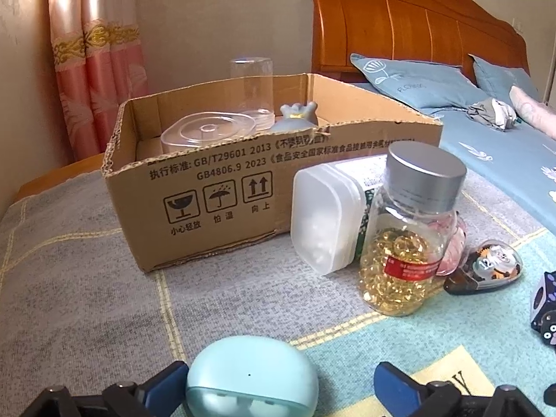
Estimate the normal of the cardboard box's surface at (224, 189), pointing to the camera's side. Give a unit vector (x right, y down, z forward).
x=0.40, y=0.50, z=-0.77
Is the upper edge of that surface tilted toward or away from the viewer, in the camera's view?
toward the viewer
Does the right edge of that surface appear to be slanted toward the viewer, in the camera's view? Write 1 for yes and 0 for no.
0
